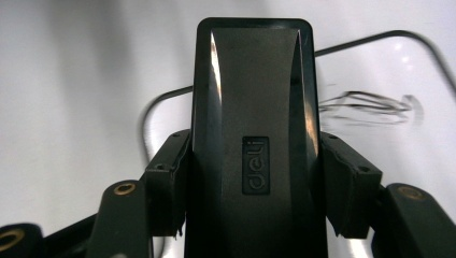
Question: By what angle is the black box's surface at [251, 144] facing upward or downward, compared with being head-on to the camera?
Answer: 10° up

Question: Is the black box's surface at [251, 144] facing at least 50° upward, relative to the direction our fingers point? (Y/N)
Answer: N

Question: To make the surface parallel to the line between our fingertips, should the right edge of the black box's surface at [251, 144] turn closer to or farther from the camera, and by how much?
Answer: turn it 3° farther from the camera

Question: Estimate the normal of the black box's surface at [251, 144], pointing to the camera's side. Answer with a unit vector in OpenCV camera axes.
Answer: x=-0.04, y=-0.23, z=-0.97

